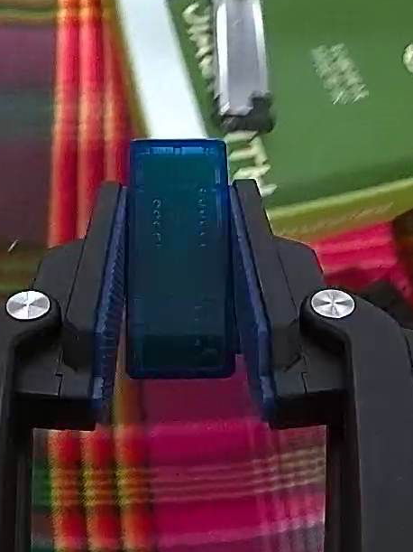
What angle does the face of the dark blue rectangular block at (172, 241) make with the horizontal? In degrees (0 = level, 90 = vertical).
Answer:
11°
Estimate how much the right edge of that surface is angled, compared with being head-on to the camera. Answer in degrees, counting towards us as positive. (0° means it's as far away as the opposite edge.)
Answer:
3
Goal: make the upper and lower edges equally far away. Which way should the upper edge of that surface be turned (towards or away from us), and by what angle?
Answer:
turn it 14° towards us
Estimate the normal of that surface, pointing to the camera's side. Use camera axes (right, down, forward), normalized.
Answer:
(0.01, -0.17, -0.98)
